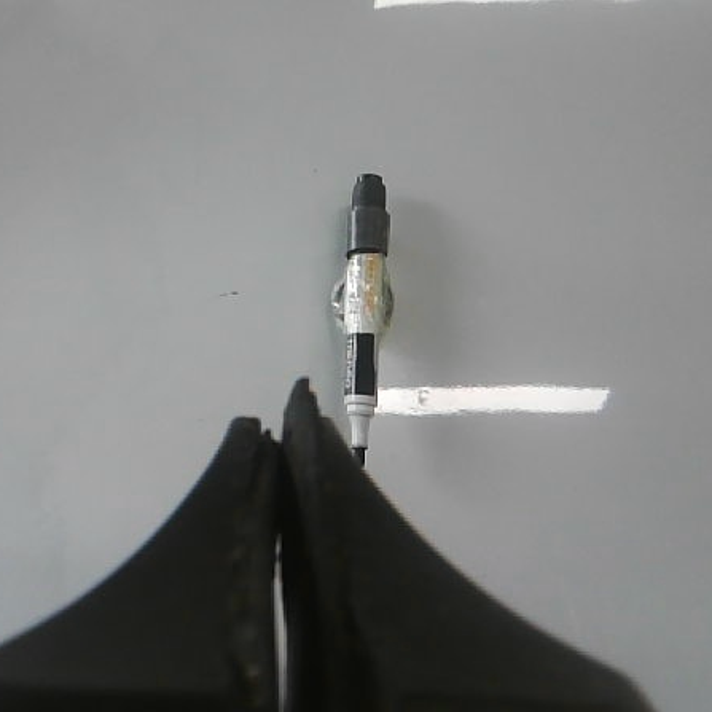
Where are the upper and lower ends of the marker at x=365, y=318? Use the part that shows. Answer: x=374, y=174 and x=357, y=463
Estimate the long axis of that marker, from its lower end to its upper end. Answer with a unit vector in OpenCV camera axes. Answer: (0.06, -0.98, 0.19)
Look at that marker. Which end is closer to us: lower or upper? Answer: Lower
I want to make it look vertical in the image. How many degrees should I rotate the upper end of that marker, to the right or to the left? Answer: Turn it left by 3 deg
